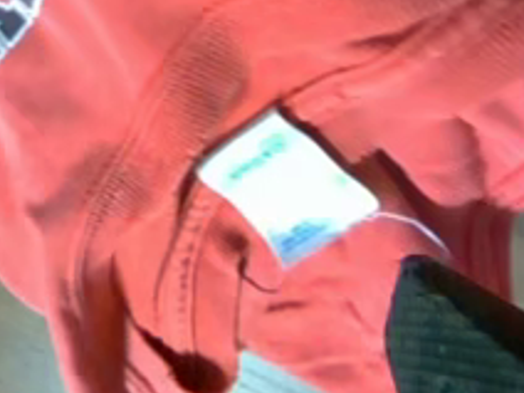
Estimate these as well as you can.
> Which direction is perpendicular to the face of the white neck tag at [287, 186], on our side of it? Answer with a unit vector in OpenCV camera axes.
[-0.13, 0.52, -0.85]
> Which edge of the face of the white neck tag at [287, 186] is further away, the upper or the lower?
The lower edge.
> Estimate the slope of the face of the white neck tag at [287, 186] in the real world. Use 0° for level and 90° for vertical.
7°.
